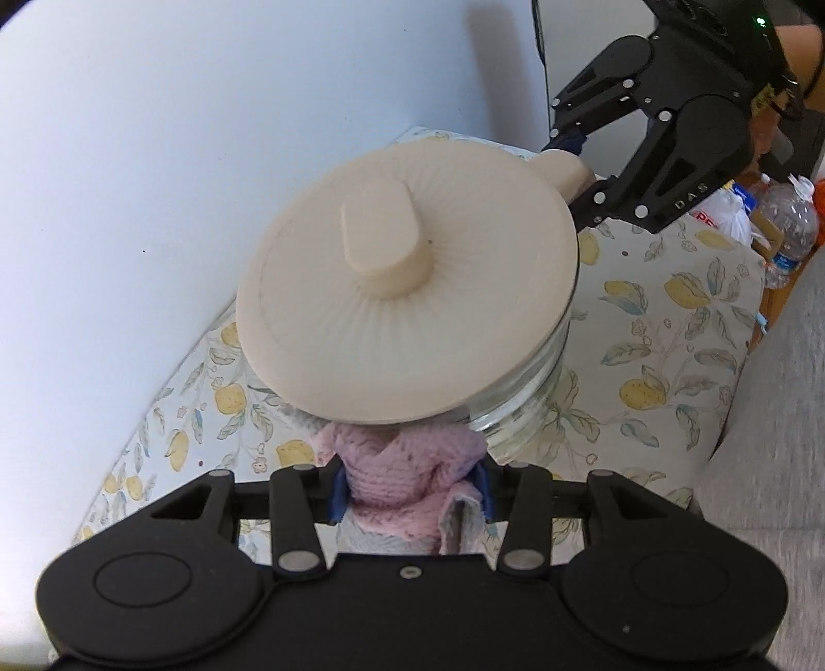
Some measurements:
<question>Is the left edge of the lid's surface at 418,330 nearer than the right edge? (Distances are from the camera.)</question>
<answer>no</answer>
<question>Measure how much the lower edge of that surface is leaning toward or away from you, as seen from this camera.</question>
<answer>toward by 28 deg</answer>
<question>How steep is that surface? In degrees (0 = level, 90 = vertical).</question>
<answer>1 deg</answer>
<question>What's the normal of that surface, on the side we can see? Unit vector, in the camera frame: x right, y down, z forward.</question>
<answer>[-0.26, -0.45, -0.86]</answer>
